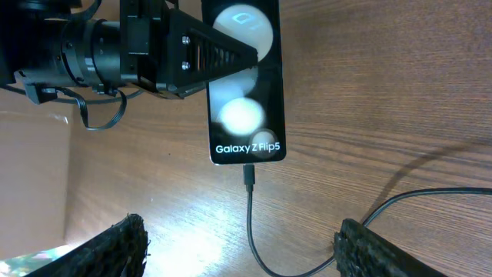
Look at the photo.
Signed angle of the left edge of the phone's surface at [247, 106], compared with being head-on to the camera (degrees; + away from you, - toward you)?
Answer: -2
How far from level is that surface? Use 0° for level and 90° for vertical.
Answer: 40 deg
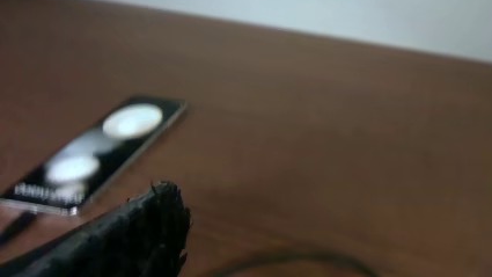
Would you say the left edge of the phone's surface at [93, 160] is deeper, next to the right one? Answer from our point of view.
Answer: yes
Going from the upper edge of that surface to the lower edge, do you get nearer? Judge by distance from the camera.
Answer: yes
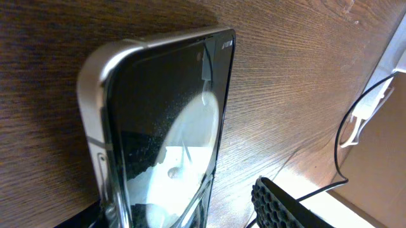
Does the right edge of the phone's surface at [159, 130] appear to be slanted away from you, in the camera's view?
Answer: yes
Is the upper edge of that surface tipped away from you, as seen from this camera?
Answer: no
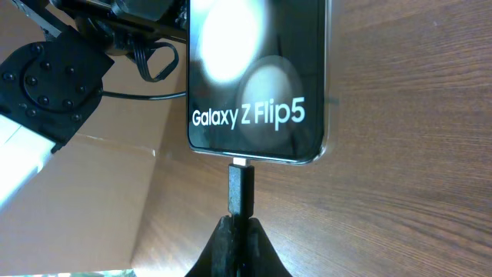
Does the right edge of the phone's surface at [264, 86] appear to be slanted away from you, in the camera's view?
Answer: no
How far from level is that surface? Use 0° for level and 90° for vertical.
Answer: 16 deg
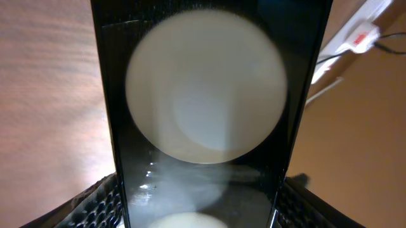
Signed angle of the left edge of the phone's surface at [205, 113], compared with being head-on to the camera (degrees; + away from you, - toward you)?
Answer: 0
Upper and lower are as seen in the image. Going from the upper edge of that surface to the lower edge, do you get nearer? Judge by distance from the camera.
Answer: no
